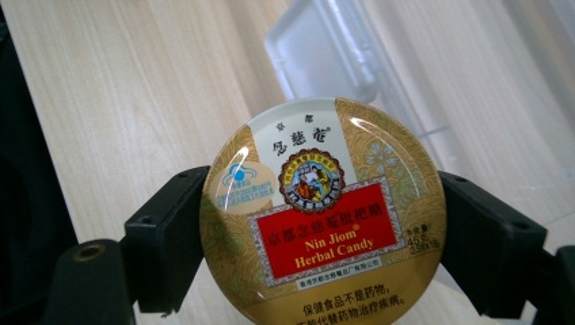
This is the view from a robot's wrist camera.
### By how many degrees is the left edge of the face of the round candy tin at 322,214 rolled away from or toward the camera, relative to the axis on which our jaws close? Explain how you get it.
Normal (right, down, forward): x=-0.01, y=-0.01, z=-1.00
Line between the fingertips: x=1.00, y=0.01, z=0.01
Result: 1 degree away

